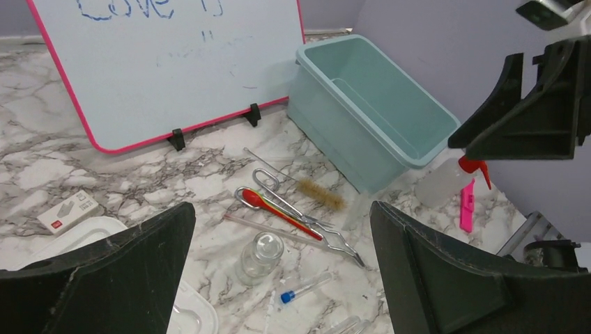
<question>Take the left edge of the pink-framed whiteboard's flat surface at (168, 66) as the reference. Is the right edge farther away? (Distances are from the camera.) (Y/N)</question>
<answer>Y</answer>
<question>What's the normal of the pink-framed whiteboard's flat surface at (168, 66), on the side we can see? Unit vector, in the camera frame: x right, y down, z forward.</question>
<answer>x=0.65, y=0.16, z=-0.74</answer>
